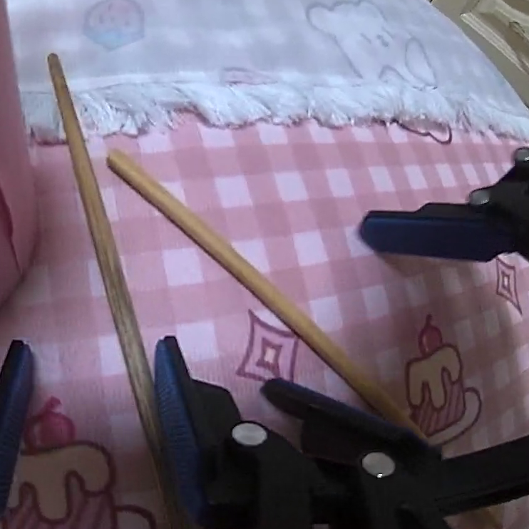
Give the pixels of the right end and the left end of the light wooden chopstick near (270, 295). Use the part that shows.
(419, 444) and (108, 154)

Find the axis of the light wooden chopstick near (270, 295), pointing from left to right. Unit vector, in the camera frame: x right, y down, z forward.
(0.74, 0.66, 0.14)

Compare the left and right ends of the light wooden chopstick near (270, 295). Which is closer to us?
Left

